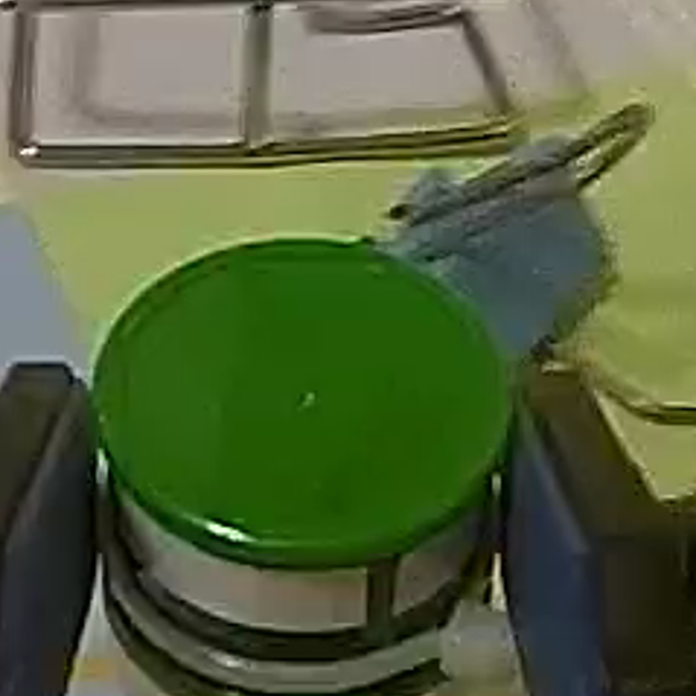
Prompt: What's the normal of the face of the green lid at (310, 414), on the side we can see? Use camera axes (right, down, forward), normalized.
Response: [-0.02, -0.69, -0.72]

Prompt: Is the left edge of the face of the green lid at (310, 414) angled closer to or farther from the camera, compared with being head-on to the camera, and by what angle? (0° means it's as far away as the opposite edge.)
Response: farther from the camera by 2°

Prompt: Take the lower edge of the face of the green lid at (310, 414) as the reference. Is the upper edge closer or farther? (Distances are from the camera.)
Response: farther

